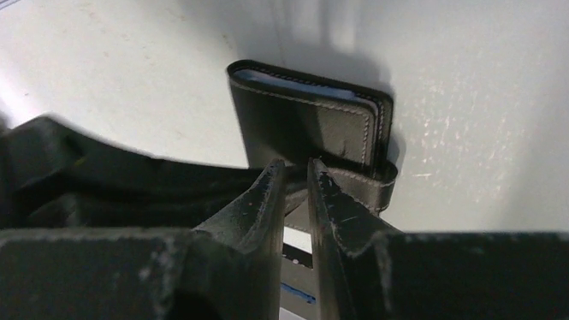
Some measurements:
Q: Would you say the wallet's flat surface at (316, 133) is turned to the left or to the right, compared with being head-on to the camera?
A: Left
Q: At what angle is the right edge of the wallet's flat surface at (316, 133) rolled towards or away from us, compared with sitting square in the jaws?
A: 24 degrees towards
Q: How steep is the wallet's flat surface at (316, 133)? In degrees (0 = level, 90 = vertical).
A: 4 degrees
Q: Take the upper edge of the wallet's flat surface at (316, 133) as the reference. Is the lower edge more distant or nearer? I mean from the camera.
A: More distant
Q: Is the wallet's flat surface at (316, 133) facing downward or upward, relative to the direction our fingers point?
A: Up
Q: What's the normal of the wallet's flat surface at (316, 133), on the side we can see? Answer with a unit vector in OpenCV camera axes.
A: [-0.44, 0.67, -0.60]
